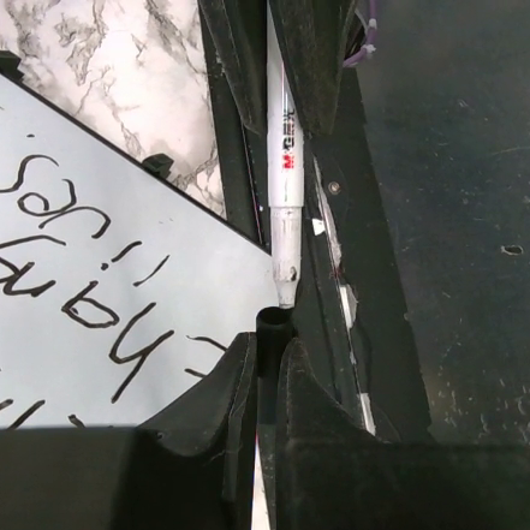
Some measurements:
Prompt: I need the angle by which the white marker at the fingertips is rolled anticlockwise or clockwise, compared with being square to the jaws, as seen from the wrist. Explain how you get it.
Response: Ends: upper 275,6; lower 291,308
Axis, lower to upper (right, down, forward): [-0.07, -0.97, -0.25]
Fingers: [0.03, -0.73, 0.69]
Result: 3° anticlockwise.

